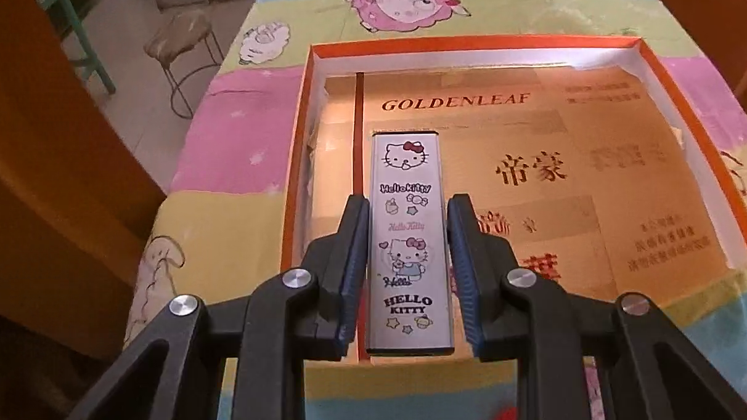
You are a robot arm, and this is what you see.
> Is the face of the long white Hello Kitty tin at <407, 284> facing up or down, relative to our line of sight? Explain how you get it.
Normal (right, down, forward): (-0.11, -0.35, -0.93)
Result: up
